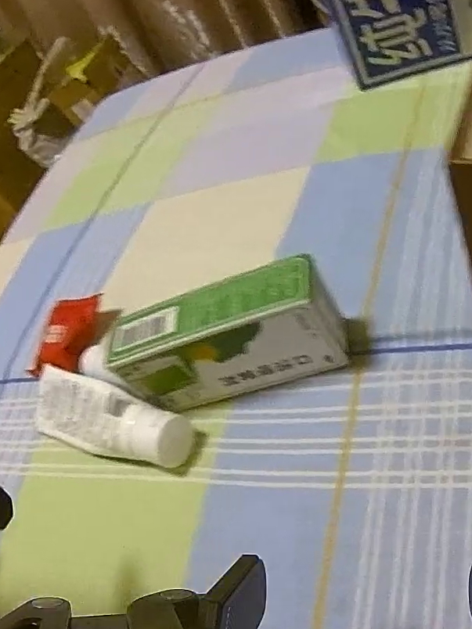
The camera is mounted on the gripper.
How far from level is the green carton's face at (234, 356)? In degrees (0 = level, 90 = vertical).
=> 89°.
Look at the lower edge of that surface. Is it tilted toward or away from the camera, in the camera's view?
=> Away from the camera.
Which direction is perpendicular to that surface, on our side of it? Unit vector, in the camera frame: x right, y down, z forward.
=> [-0.03, 0.75, -0.67]
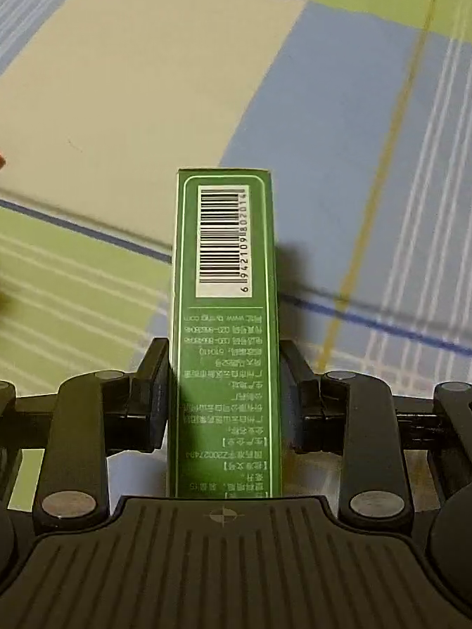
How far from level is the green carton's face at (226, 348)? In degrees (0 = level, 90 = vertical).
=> 3°.
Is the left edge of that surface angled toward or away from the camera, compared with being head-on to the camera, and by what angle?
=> Away from the camera by 1°.
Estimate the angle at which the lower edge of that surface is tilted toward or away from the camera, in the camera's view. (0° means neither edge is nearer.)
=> Toward the camera by 14°.
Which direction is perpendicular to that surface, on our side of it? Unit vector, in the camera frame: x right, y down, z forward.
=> [0.00, -0.30, -0.95]
